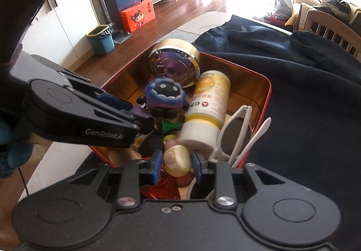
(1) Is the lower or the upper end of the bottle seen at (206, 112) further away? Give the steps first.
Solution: Ends: upper (217, 70); lower (194, 154)
Axis, lower to upper (right, down, forward): (0.30, -0.85, 0.44)
Result: Upper
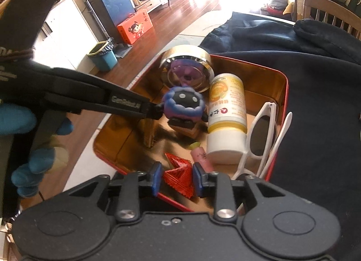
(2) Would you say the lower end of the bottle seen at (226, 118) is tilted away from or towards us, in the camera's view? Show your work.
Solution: Ends: lower (225, 164); upper (225, 73)
Axis, upper to lower (right, down, forward): (-0.14, 0.89, -0.43)
Result: Towards
